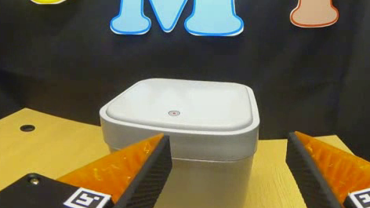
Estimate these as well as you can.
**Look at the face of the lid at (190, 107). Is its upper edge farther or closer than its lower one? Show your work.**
Normal (right, down, forward): (-0.03, -0.92, -0.38)
Result: Farther

